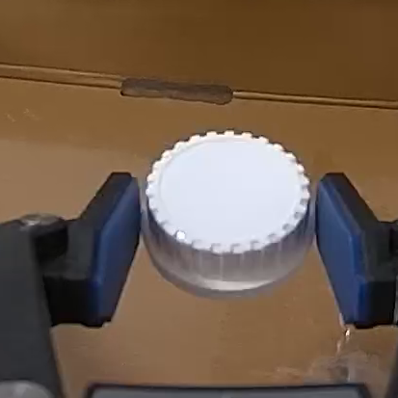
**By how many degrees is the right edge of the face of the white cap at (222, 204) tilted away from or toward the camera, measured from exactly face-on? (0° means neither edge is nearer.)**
Away by 2°

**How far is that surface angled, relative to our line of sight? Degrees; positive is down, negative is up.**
-41

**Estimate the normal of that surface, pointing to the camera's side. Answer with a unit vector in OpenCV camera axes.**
x=0.00, y=-0.67, z=-0.75

